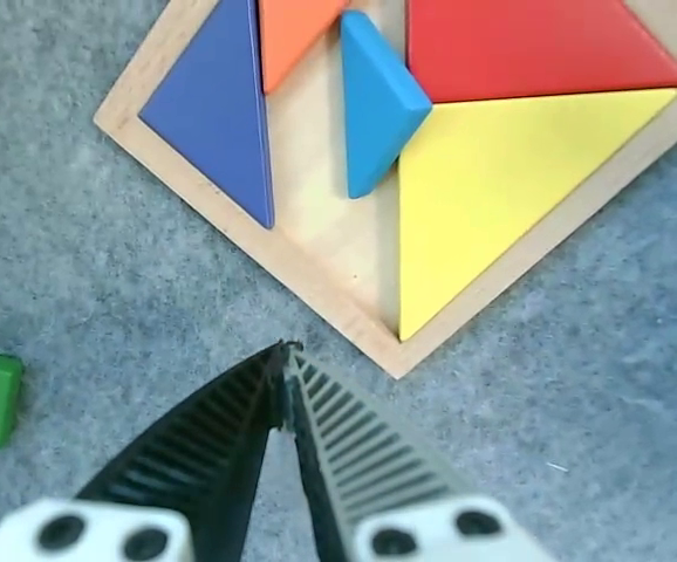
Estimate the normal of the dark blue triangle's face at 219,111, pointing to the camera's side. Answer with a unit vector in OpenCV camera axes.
x=-0.07, y=0.35, z=-0.94
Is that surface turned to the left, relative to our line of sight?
yes
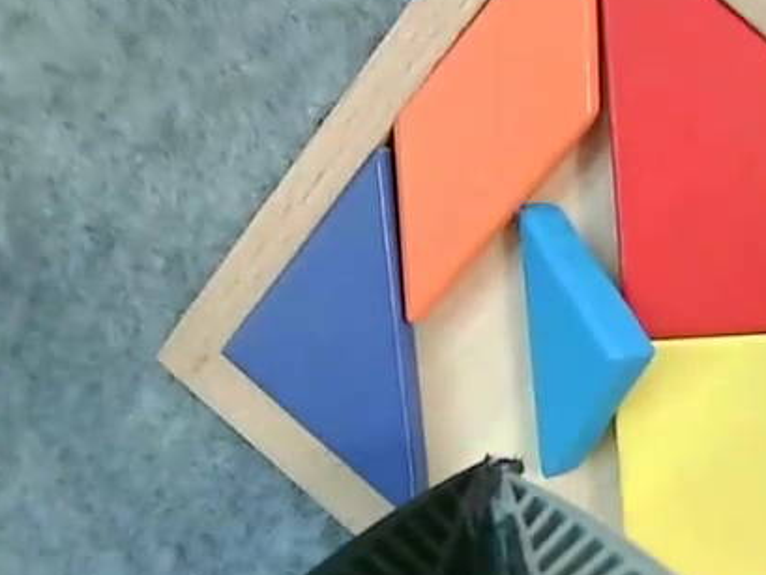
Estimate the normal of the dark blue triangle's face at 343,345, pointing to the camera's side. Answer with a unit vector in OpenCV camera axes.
x=-0.34, y=0.10, z=-0.93
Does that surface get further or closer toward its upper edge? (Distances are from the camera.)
closer
